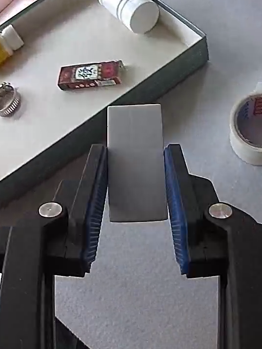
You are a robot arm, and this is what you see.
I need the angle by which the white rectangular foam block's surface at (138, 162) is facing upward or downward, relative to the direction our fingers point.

38 degrees up

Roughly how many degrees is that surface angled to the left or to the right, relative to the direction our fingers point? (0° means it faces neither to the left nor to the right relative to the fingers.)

1 degree left

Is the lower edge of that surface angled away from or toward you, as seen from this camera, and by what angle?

6 degrees toward

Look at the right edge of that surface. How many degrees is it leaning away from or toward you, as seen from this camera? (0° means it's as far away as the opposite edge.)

0 degrees

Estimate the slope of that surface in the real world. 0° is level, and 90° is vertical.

19 degrees

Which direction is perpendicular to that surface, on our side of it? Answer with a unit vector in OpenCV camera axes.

x=-0.03, y=-0.07, z=-1.00

